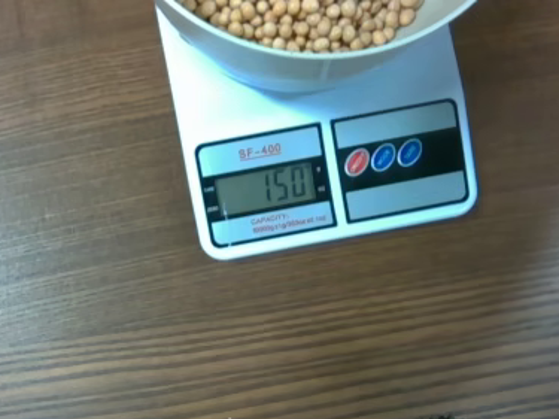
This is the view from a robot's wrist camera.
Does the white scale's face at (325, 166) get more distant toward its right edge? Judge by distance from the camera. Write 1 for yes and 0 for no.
1
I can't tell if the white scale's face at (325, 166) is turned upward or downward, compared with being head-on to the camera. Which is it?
Up
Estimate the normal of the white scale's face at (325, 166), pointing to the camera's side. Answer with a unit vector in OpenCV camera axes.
x=0.12, y=-0.07, z=-0.99
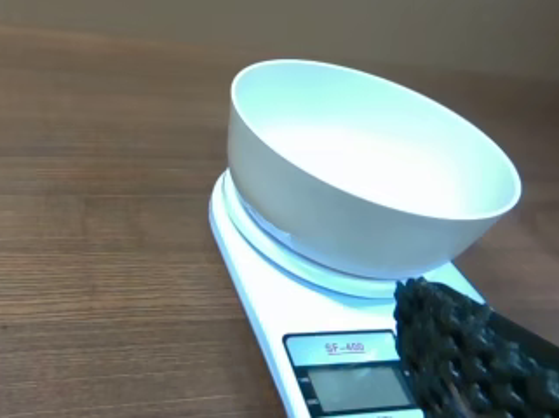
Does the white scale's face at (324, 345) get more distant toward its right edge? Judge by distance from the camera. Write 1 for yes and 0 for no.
1
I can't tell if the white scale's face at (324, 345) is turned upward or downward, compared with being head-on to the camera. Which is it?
Up
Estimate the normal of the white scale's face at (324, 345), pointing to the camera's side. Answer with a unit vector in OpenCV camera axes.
x=0.30, y=-0.71, z=-0.64
